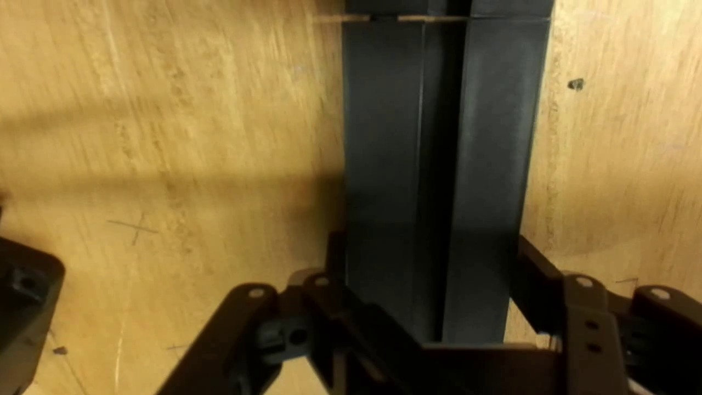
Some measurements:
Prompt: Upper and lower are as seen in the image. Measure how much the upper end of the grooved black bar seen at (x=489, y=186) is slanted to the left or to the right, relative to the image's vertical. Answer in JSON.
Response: {"direction": "right", "degrees": 6}

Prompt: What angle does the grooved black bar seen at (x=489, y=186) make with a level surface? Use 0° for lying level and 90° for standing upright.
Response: 4 degrees

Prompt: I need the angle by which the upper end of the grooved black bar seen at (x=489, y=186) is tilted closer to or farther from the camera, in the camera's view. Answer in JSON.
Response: {"direction": "closer", "degrees": 21}

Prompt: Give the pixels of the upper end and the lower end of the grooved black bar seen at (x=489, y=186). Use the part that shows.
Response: (x=506, y=17) and (x=473, y=347)

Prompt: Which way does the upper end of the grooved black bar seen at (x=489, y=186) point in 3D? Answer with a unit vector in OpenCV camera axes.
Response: [-0.02, -0.94, -0.34]

